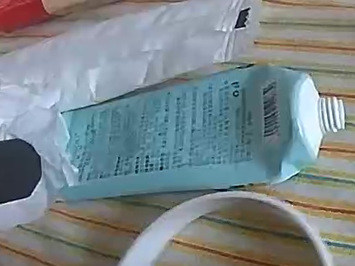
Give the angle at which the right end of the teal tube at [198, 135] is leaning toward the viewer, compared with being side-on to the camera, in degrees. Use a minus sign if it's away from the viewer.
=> 33
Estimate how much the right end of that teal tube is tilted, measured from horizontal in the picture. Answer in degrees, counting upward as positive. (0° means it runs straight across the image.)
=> 10
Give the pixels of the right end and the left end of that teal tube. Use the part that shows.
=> [343, 111] and [55, 162]
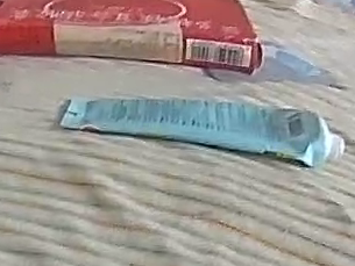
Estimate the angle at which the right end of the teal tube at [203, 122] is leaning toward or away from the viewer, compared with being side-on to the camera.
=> 0°
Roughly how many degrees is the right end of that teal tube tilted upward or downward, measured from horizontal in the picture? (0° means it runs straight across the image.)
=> 6° down
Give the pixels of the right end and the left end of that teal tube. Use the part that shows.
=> [344, 143] and [60, 114]
